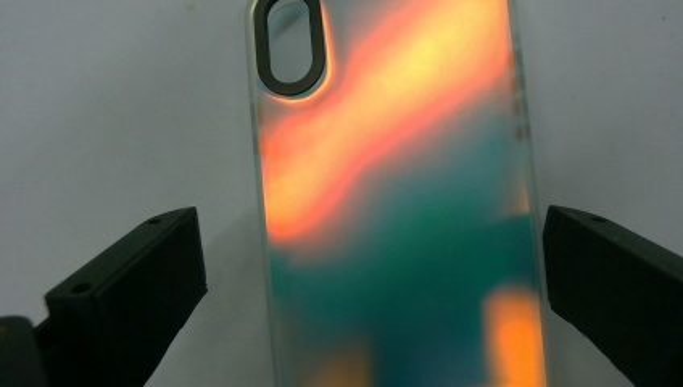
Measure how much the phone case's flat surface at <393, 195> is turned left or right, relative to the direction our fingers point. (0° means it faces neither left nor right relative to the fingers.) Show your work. Normal (right, down, forward): x=-0.11, y=-0.03, z=-0.99
Fingers: x=0.00, y=-0.30, z=0.95
Result: left by 7 degrees
